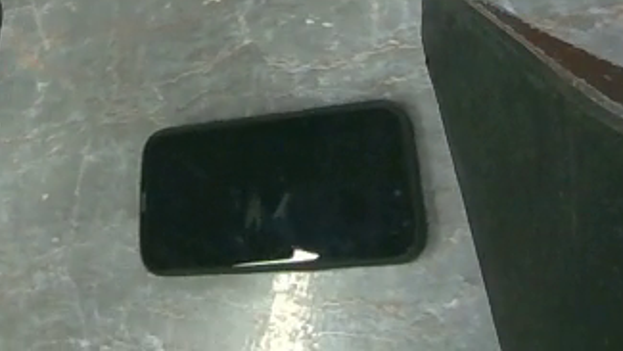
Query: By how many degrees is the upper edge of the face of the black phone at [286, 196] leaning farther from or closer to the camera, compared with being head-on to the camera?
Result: 6° farther.
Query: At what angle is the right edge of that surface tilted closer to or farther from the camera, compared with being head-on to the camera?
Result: 21° closer.
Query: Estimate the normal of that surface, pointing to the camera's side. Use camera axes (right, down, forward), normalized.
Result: (-0.33, -0.11, -0.94)
